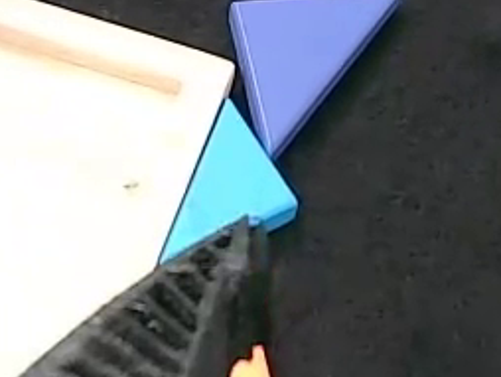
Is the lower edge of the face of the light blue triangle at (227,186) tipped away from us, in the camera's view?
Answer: No.
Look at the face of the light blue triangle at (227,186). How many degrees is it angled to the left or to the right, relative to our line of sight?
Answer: 0°.
